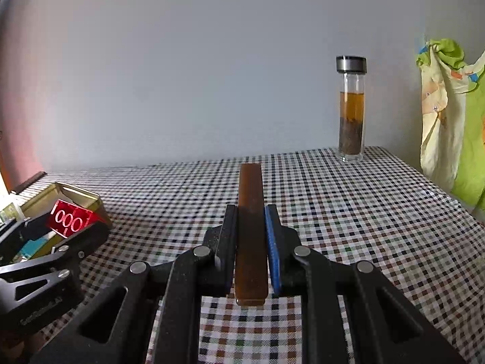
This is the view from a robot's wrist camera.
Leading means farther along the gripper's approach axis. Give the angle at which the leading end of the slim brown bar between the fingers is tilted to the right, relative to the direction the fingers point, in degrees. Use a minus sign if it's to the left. 0
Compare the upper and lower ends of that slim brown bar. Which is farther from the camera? the upper end
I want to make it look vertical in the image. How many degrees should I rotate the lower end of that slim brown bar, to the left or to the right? turn it 1° to the left
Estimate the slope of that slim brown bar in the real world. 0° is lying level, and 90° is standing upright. 14°
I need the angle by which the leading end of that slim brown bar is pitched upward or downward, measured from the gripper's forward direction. 21° upward
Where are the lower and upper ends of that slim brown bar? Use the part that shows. 252,305 and 250,163
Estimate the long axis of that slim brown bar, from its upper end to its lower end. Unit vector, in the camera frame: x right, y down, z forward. (-0.02, 0.68, -0.73)
